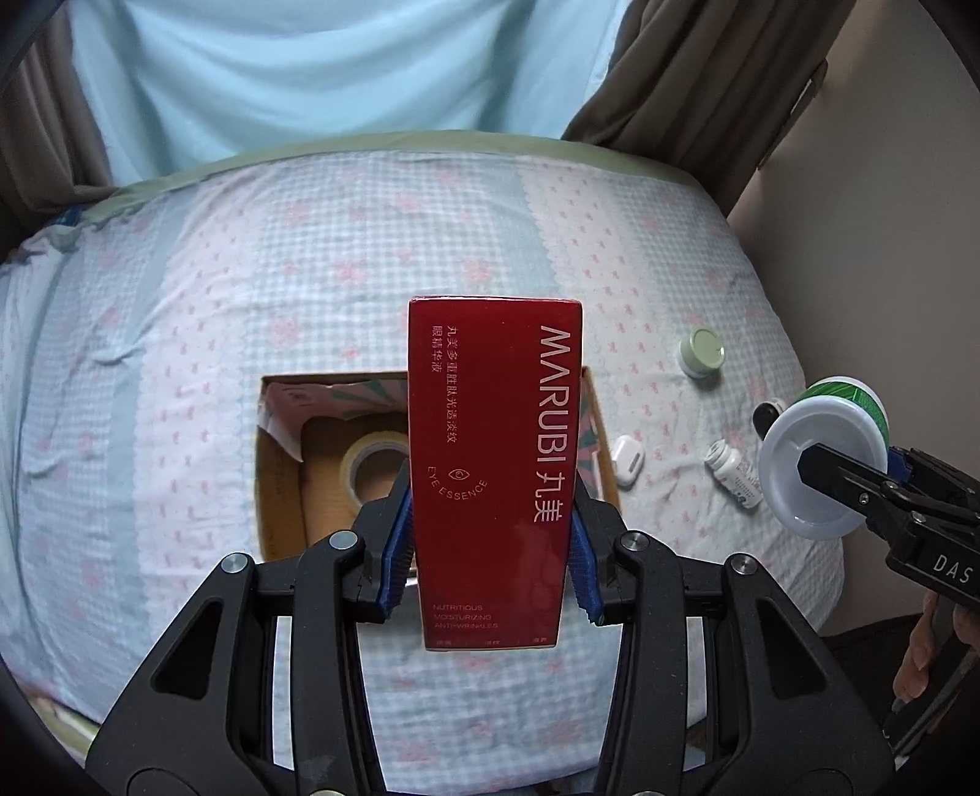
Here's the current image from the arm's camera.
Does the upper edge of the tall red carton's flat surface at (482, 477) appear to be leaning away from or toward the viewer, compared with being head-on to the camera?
toward
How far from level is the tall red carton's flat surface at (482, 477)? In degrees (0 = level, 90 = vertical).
28°
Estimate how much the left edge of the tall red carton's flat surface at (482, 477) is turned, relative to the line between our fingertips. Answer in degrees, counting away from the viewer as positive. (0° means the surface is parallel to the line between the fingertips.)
-2
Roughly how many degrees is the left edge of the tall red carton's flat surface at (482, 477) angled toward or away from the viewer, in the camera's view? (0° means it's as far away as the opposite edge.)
toward by 2°
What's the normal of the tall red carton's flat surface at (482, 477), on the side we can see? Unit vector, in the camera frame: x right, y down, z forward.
[0.05, 0.14, -0.99]
